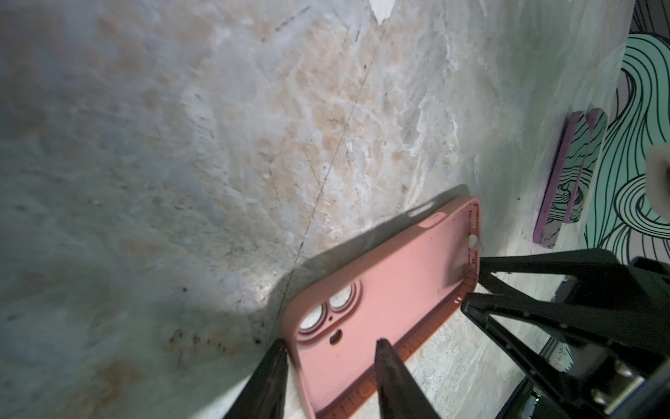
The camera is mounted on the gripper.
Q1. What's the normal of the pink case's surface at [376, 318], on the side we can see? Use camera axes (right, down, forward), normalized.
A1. (0.58, 0.18, -0.79)

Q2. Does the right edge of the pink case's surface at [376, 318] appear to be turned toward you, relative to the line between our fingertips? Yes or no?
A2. No.

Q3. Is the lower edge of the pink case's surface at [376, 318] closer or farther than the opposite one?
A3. Farther.

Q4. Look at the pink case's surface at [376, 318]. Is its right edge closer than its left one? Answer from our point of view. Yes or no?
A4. No.

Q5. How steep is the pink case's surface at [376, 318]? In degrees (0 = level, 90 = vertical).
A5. 1 degree.

